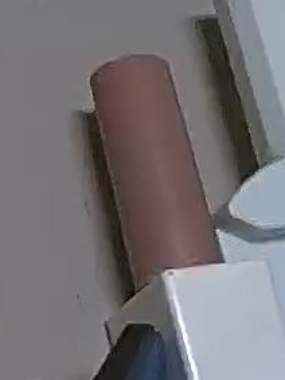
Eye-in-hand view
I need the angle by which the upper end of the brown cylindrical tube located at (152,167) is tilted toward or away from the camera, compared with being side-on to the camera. Away by 19°
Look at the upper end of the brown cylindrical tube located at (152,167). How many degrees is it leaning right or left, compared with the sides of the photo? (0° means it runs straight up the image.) Left by 14°
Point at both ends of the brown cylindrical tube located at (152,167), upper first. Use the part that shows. (126,56) and (180,278)
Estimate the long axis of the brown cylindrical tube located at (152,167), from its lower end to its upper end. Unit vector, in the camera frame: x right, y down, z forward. x=-0.22, y=-0.93, z=0.31
